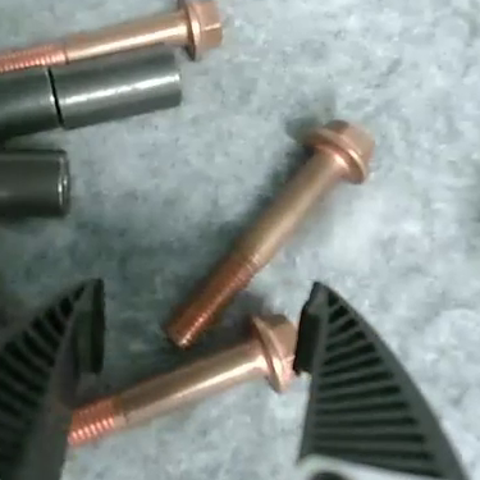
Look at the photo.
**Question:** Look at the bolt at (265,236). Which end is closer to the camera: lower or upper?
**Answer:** the lower end

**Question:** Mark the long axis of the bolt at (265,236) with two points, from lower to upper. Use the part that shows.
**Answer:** (174,342) and (360,128)

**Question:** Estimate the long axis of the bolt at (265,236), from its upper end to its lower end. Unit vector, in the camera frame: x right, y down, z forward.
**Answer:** x=-0.64, y=0.74, z=-0.20

